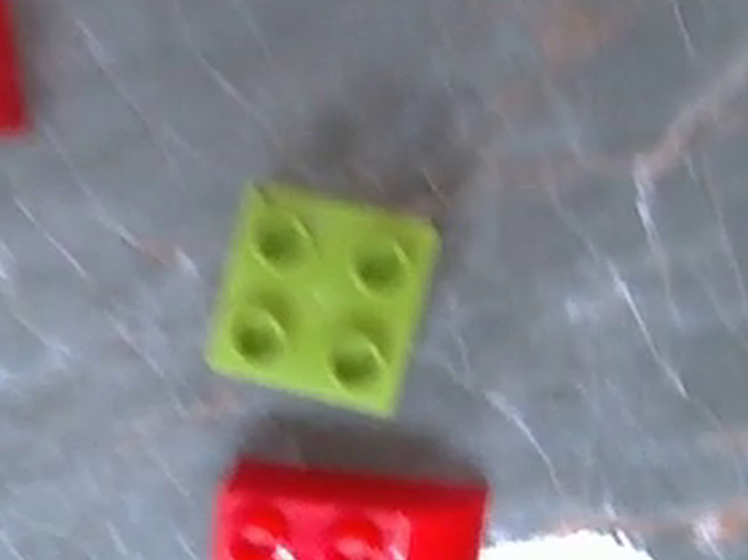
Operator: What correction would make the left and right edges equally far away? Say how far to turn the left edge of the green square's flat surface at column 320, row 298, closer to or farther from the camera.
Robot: turn it 5 degrees closer to the camera
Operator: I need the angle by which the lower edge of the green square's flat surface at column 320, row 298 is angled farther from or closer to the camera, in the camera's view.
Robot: 8 degrees farther
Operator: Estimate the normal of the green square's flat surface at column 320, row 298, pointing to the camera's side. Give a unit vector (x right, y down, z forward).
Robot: x=-0.04, y=0.13, z=-0.99
